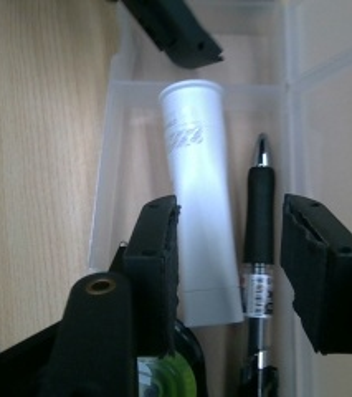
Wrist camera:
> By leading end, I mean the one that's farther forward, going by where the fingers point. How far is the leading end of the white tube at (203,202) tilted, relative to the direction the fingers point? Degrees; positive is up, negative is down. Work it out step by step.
Ends: upper (193,80); lower (214,324)
Axis, lower to upper (right, down, forward): x=-0.07, y=-0.98, z=0.17
Fingers: x=0.06, y=-0.31, z=0.95
Result: 62
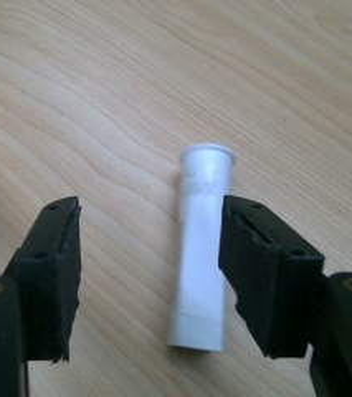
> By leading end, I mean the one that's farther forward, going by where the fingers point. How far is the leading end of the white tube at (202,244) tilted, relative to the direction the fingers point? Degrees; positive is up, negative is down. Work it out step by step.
Ends: upper (209,145); lower (194,349)
Axis, lower to upper (right, down, forward): x=0.10, y=-0.91, z=0.40
Fingers: x=-0.15, y=-0.31, z=0.94
Result: 50
